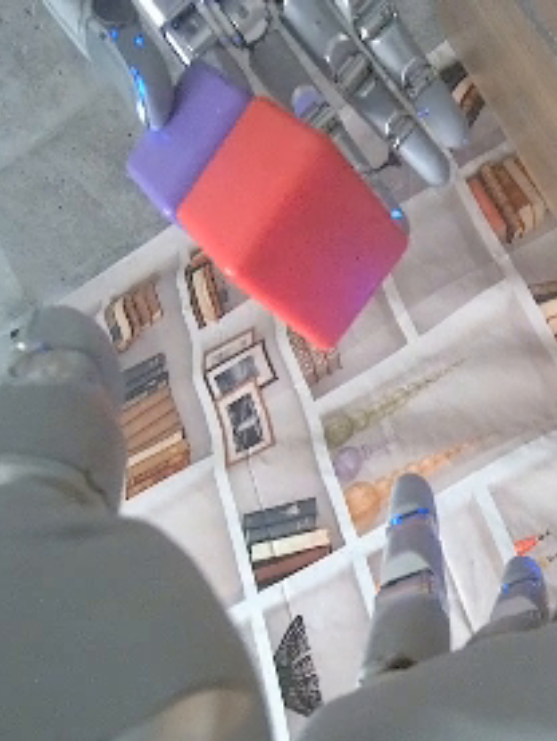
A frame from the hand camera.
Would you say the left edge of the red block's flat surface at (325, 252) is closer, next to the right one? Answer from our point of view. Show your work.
Normal (right, down, forward): (0.27, 0.41, -0.87)
Result: Yes.

